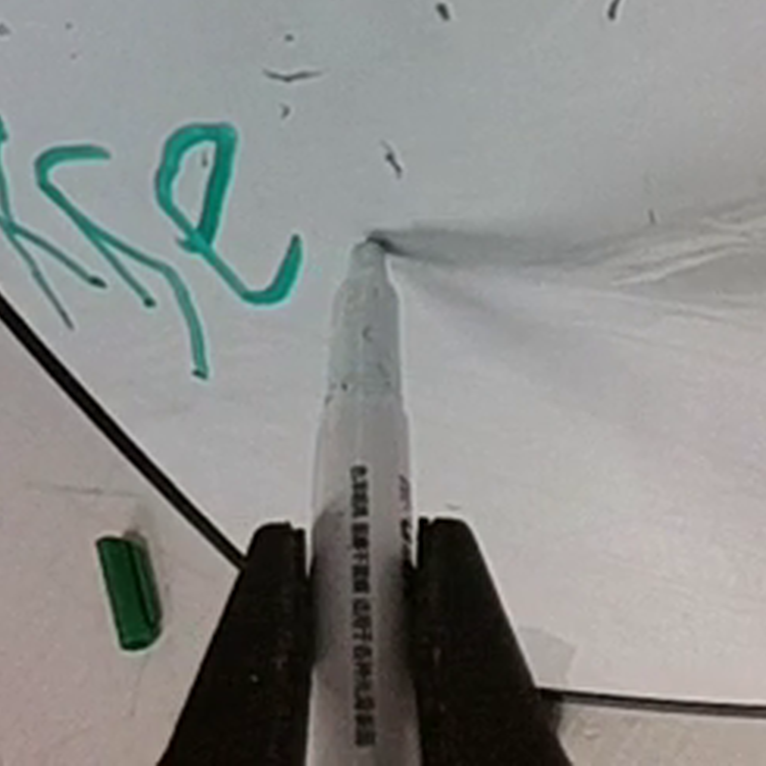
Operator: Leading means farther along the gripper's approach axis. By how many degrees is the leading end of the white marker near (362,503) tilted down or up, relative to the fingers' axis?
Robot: down by 10°
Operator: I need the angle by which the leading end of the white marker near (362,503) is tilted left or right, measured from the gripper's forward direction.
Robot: 0°
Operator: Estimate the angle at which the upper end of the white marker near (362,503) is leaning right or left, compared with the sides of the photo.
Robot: 0°
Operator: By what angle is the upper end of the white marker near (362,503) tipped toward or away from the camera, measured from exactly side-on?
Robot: away by 52°
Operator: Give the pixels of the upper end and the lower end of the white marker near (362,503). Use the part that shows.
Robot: (364,242) and (361,765)
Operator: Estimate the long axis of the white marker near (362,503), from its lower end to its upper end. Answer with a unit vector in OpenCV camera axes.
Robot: x=-0.01, y=-0.59, z=0.81
